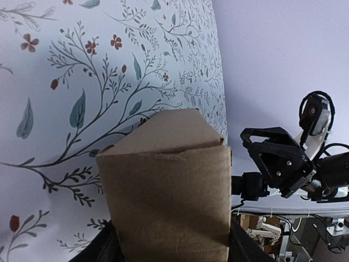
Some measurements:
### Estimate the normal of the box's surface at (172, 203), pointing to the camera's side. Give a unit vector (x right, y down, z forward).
(-0.01, 0.15, -0.99)

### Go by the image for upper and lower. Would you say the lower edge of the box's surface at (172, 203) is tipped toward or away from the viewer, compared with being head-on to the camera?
away

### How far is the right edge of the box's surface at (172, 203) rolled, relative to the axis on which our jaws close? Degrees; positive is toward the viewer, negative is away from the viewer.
1

